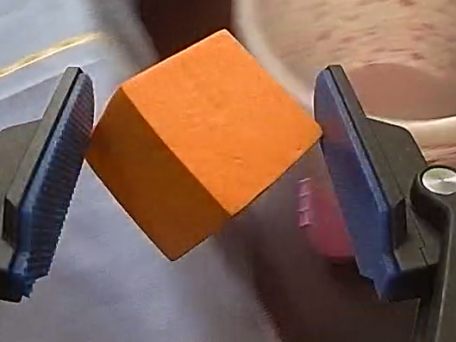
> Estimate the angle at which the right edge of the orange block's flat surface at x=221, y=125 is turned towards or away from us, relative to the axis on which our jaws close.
away by 9 deg
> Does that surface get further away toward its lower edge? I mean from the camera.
no
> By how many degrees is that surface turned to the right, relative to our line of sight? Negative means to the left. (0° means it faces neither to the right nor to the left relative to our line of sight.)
13
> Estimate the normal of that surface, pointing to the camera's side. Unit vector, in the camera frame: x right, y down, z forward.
x=0.20, y=-0.48, z=-0.86
